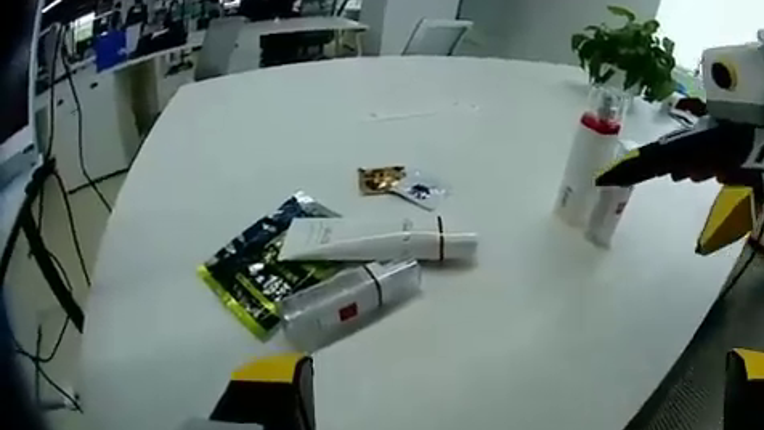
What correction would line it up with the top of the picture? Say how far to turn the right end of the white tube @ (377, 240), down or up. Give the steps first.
Ends: right (477, 239); left (279, 238)
Result: 0°
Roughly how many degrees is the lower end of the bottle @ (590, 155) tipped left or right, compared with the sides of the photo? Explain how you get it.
Ends: lower (565, 222); upper (614, 88)
Result: left by 20°
